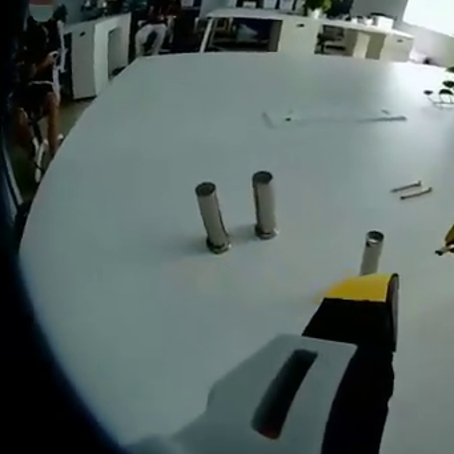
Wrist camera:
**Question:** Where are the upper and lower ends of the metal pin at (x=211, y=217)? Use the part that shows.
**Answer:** (x=203, y=182) and (x=222, y=252)

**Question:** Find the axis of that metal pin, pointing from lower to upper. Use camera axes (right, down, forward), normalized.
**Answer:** (-0.18, -0.73, -0.66)

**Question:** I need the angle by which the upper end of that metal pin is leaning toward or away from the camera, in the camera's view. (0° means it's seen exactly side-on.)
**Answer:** 40° toward

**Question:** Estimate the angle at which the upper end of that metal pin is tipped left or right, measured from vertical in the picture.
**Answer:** 15° left

